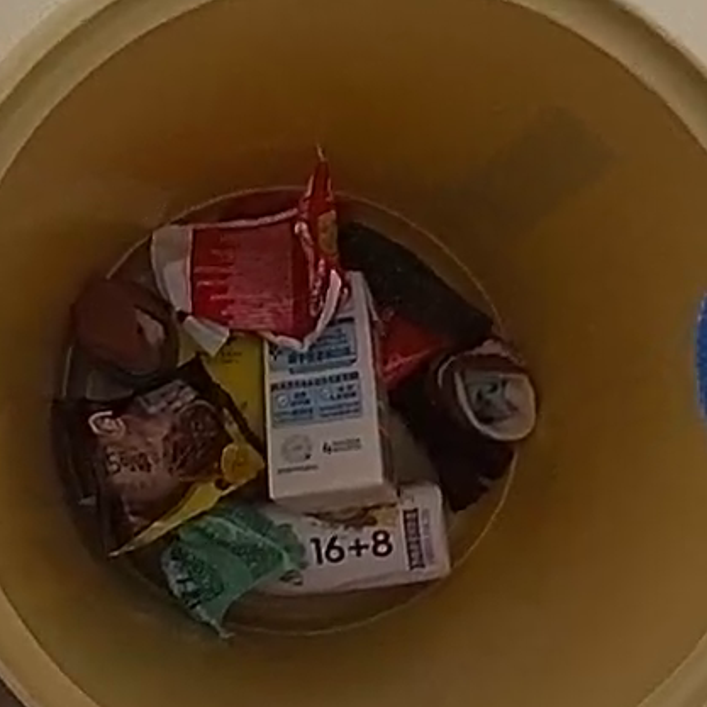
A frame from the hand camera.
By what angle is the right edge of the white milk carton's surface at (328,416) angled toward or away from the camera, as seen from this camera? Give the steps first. Normal (right, down, forward): [-0.11, -0.28, -0.95]
Result: Toward by 8 deg.
